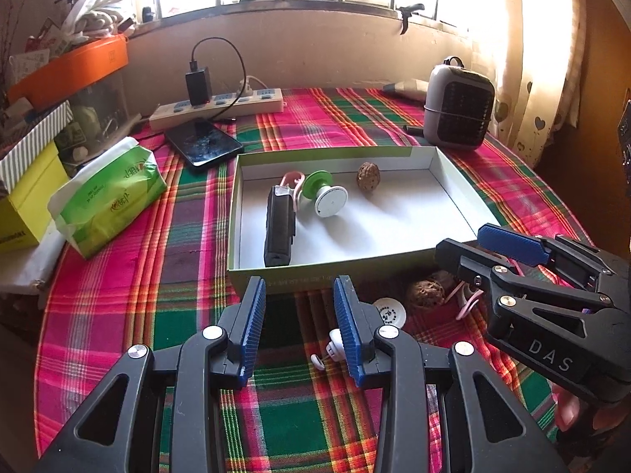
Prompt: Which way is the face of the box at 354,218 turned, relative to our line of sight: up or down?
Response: Up.

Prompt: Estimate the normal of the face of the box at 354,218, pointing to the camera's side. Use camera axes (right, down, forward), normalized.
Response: [0.05, -0.63, -0.77]

